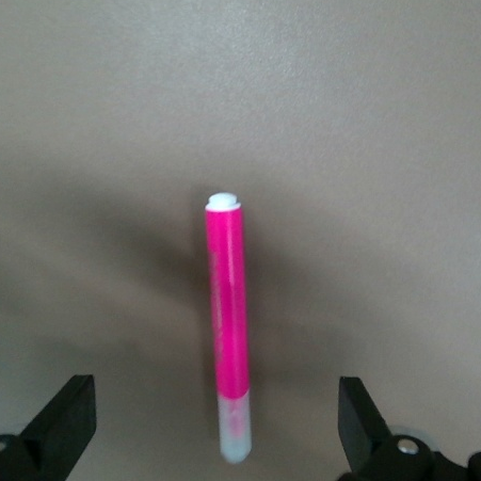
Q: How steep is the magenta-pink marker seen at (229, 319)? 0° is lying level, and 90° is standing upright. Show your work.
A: Ends: lower (238, 462); upper (222, 193)
Axis, upper to lower (right, down, forward): x=0.05, y=0.95, z=0.30
Up: x=0.03, y=0.25, z=-0.97
Result: 3°
